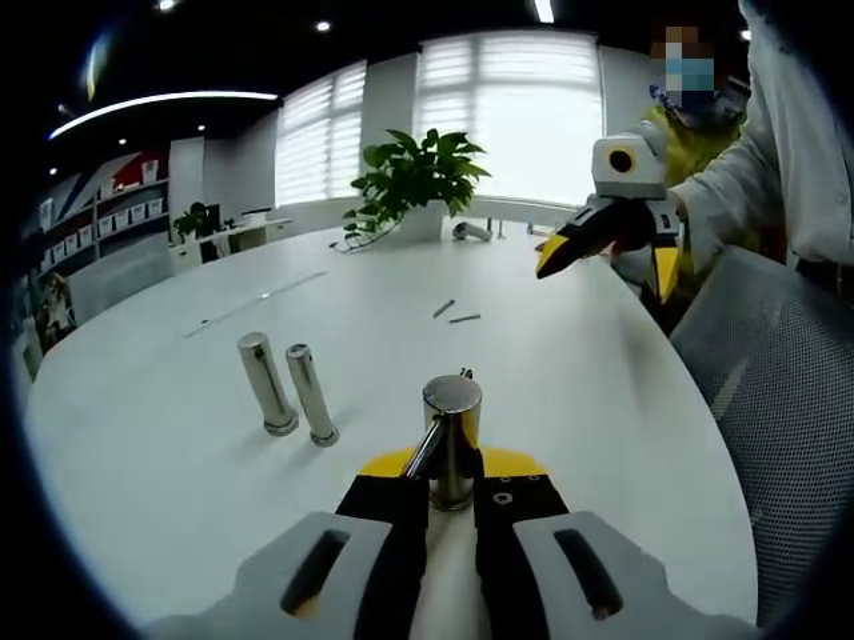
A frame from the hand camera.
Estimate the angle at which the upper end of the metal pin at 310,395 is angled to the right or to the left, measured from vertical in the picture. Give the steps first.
Ends: upper 295,344; lower 329,445
Result: 18° left

